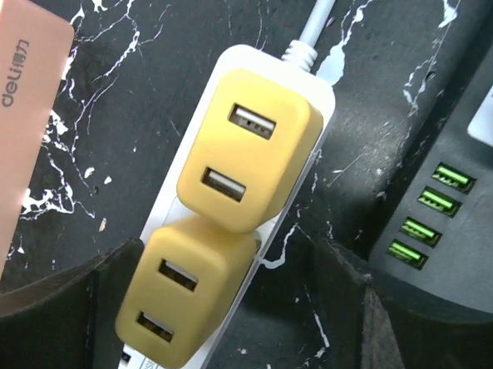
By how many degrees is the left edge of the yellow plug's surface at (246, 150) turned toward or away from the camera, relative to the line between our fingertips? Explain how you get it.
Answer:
Normal (right, down, forward): x=-0.26, y=0.08, z=-0.96
Line between the fingertips: x=1.00, y=-0.01, z=0.01
Result: Away by 16°
